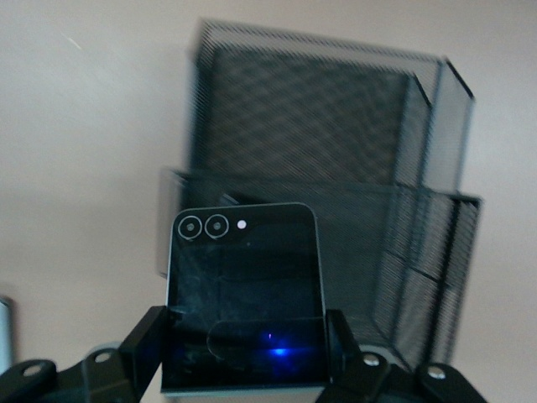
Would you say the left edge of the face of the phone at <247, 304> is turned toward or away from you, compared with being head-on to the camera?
away from me
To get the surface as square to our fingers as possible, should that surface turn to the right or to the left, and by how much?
turn it to the right by 5 degrees
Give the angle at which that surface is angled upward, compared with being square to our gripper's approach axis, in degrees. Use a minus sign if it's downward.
27
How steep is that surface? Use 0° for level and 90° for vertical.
31 degrees
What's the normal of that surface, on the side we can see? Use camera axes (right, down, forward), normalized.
x=-0.08, y=-0.35, z=-0.93
